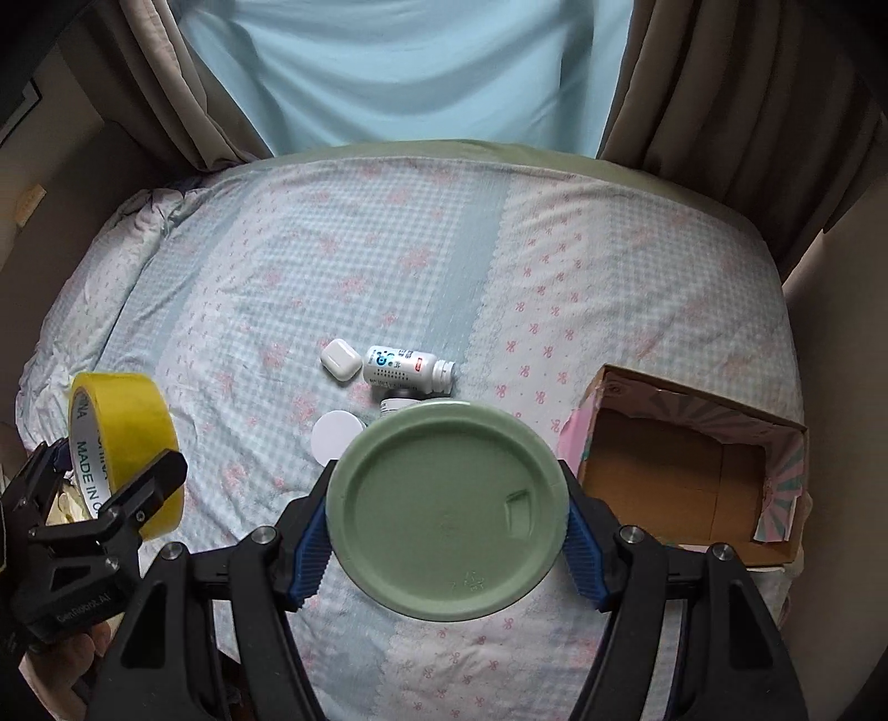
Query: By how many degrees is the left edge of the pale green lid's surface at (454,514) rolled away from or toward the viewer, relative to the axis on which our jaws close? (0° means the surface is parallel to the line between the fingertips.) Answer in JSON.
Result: {"direction": "toward", "degrees": 2}
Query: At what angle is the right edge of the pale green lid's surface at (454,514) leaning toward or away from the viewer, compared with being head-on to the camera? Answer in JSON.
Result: {"direction": "away", "degrees": 4}
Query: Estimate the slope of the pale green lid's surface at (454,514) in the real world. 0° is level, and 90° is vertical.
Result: 20°
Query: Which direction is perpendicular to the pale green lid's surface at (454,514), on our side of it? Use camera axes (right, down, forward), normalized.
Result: x=0.04, y=-0.09, z=-0.99
